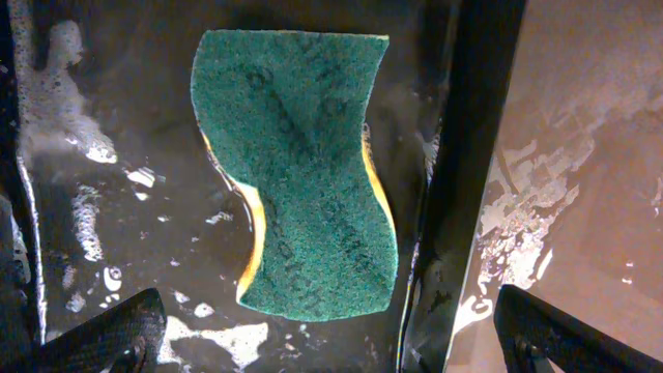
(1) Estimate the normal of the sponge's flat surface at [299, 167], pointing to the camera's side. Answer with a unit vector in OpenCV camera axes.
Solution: x=0.08, y=0.23, z=-0.97
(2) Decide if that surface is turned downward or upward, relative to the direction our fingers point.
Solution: Upward
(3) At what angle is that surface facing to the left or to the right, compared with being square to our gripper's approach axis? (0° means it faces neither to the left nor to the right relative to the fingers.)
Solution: 5° to the right
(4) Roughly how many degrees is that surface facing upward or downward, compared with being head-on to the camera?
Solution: 10° downward
